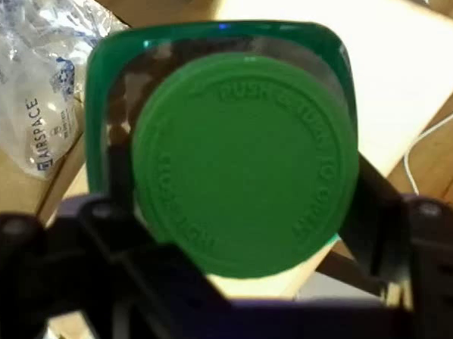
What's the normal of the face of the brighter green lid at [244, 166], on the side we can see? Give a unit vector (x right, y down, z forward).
(0.18, 0.26, -0.95)
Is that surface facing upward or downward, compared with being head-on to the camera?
down
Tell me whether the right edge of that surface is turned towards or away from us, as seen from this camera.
away
